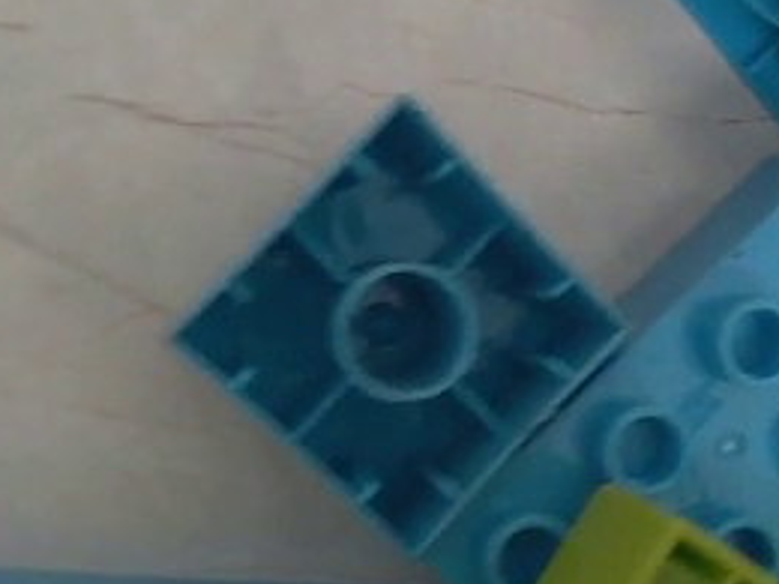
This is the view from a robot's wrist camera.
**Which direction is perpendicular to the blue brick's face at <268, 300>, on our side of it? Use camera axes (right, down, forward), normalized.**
(0.18, 0.07, -0.98)

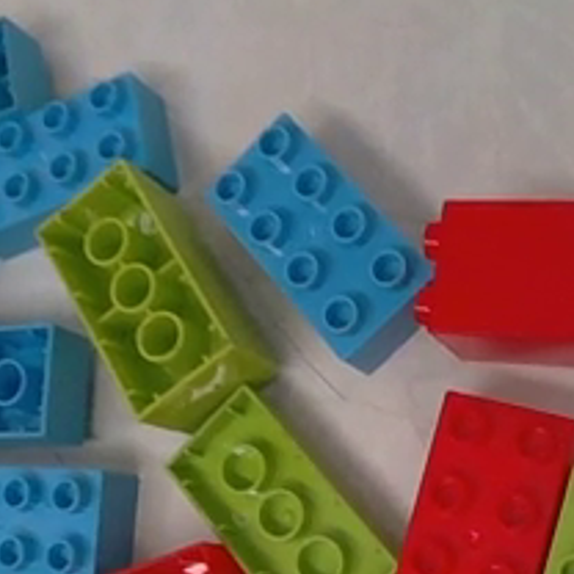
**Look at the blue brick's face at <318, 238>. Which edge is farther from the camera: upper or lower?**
Upper.

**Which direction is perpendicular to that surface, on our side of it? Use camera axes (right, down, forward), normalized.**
(-0.39, -0.25, -0.89)

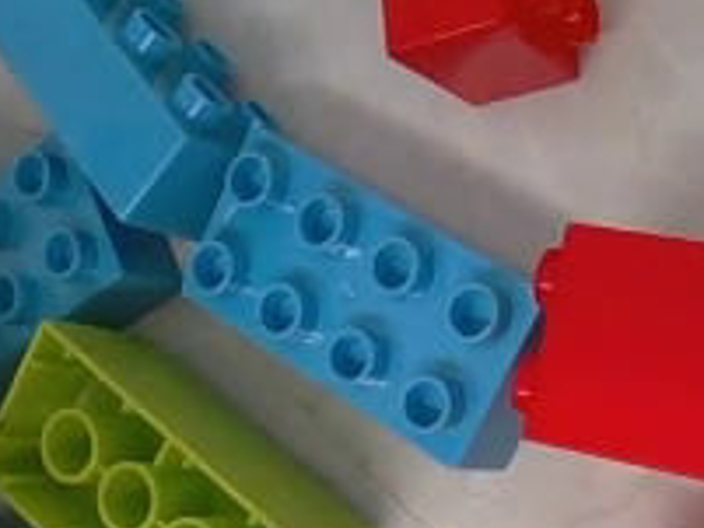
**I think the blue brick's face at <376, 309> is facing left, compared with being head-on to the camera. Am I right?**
Yes.

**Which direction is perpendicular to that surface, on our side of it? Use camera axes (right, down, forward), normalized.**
(-0.50, -0.15, -0.85)

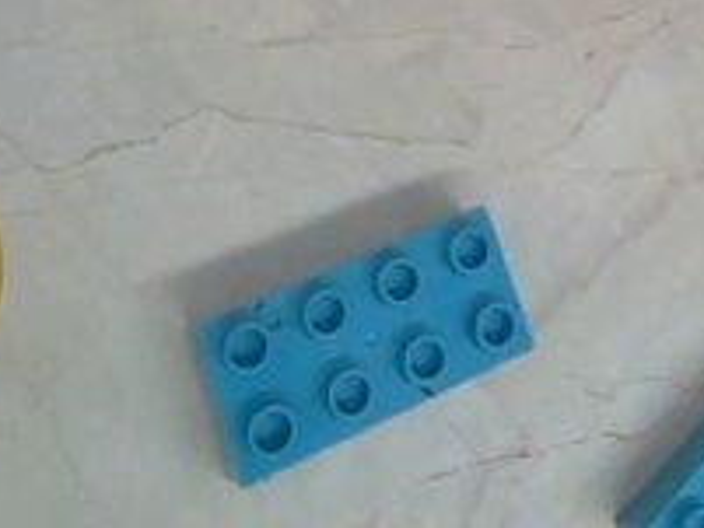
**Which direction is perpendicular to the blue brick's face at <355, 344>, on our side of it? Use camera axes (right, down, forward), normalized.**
(0.19, -0.06, -0.98)

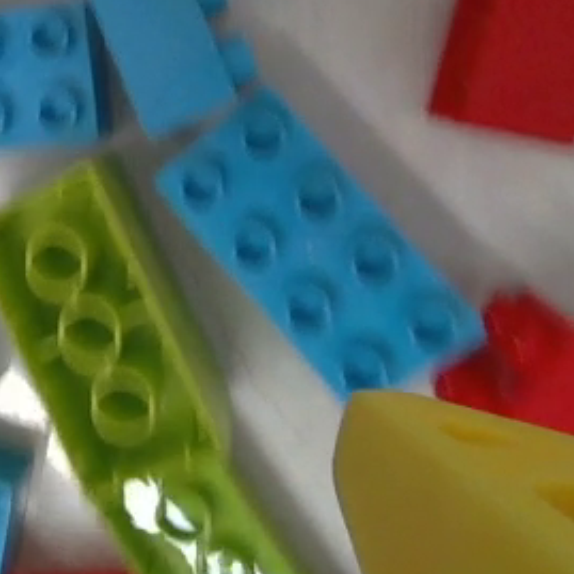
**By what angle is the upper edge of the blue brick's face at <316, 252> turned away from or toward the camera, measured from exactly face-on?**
12 degrees toward.

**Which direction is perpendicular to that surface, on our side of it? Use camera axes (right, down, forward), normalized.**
(0.04, 0.24, -0.97)

